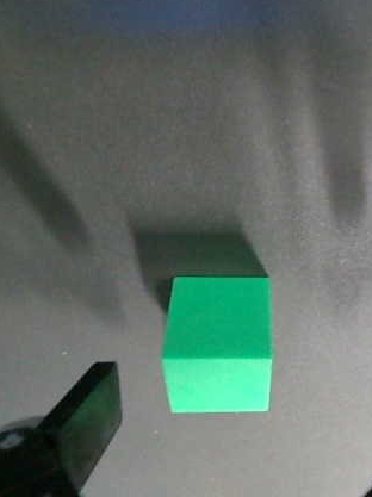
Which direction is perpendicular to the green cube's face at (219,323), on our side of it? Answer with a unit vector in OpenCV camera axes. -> (-0.10, -0.66, -0.74)
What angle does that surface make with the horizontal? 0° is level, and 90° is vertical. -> 86°
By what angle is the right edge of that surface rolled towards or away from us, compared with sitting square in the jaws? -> away by 4°
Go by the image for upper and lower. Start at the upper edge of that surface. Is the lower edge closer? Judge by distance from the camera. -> yes
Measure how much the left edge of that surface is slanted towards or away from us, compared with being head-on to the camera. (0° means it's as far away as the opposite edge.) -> away by 3°
